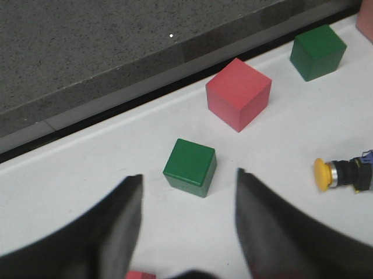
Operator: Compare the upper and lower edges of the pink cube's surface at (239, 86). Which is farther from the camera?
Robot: upper
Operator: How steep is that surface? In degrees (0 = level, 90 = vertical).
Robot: 1 deg
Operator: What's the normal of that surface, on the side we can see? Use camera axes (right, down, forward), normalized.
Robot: (-0.16, -0.41, -0.90)
